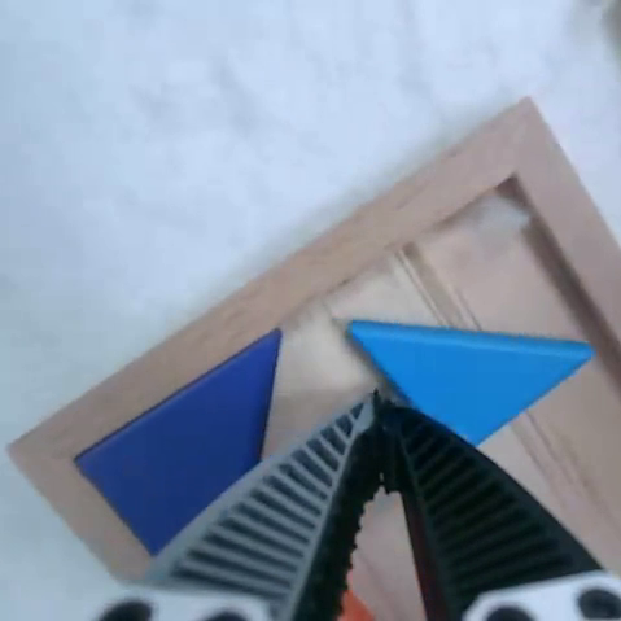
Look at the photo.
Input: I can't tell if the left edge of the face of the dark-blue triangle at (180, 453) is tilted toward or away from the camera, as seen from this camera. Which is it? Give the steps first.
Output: Normal (right, down, forward): (-0.12, 0.28, -0.95)
Result: Away.
